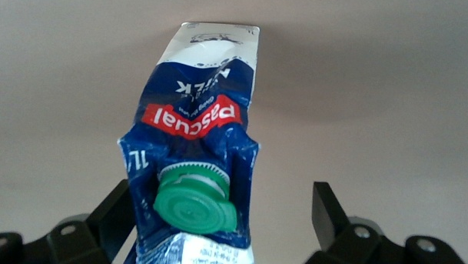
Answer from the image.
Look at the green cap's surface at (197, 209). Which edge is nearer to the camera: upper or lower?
Upper.
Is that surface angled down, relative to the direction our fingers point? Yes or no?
Yes.
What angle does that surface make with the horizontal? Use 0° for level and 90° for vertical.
8°.
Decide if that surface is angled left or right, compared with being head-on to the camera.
Left.
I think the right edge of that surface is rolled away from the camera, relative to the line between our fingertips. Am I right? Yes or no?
No.
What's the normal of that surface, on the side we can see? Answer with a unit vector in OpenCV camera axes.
(-0.18, 0.64, -0.74)
